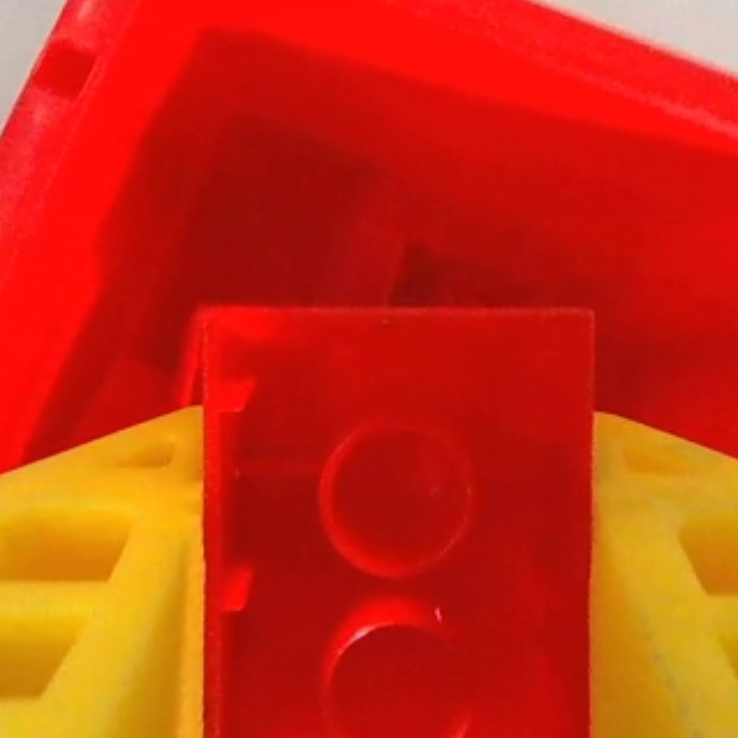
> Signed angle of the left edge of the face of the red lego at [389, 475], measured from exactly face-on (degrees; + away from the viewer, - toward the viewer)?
1
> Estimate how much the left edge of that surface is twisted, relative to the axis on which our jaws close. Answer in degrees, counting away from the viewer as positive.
0
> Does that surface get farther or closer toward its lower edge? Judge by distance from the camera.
farther
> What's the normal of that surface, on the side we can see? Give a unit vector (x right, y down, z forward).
x=-0.04, y=0.20, z=-0.98
